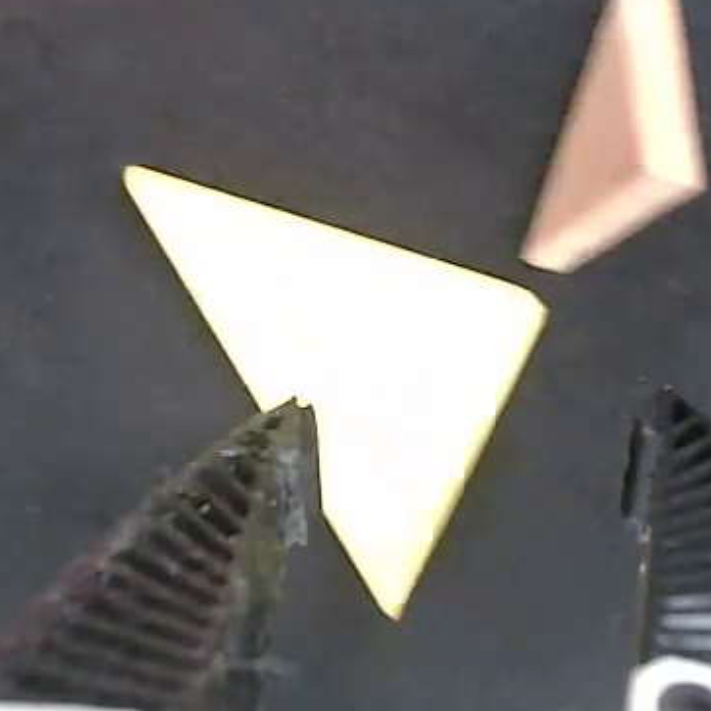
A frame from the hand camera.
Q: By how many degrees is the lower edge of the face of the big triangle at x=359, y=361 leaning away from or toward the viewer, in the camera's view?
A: away by 29°
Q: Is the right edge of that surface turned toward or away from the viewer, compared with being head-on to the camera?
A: away
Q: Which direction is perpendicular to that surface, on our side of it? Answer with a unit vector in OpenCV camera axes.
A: (0.22, 0.47, -0.86)
